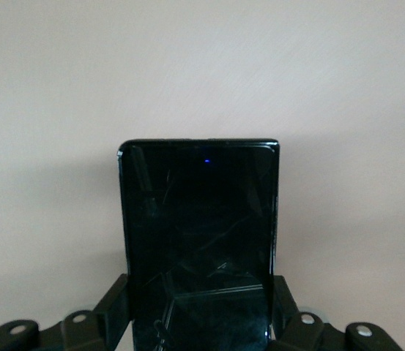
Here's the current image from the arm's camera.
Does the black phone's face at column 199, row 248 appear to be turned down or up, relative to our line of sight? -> down
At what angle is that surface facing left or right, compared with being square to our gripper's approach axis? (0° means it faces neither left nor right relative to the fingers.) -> right by 4°
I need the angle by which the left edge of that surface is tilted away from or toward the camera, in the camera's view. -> 0°
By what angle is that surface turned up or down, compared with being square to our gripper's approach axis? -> down by 6°
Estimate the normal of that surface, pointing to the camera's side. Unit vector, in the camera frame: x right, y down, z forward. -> x=0.00, y=0.17, z=-0.99
